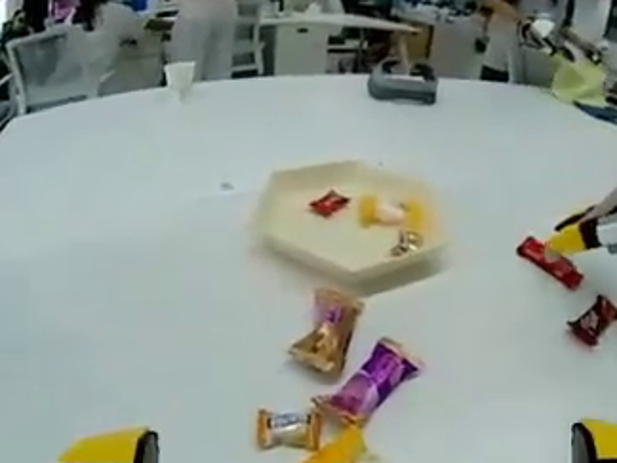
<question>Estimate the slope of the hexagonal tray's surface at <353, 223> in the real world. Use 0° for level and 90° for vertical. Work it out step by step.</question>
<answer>Normal (right, down, forward): (-0.06, -0.80, -0.60)
Up: (0.01, -0.86, -0.51)
Result: 7 degrees.</answer>
